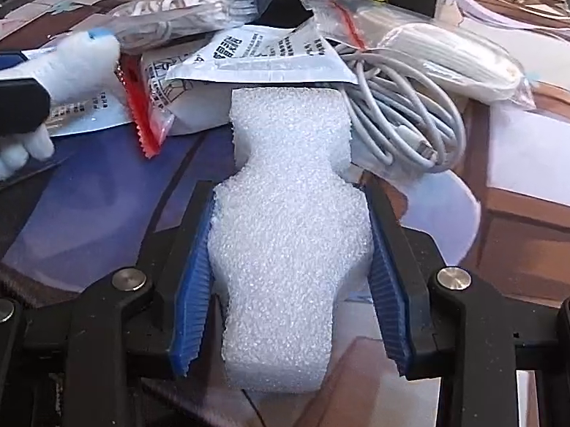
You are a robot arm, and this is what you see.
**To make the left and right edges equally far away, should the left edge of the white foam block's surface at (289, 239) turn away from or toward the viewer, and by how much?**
turn it 1 deg away from the viewer

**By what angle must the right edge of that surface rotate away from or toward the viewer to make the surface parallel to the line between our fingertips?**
turn it 1 deg toward the viewer

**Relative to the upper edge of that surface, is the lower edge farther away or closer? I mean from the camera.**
closer

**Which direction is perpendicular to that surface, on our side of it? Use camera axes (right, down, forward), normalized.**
(0.01, -0.62, -0.78)

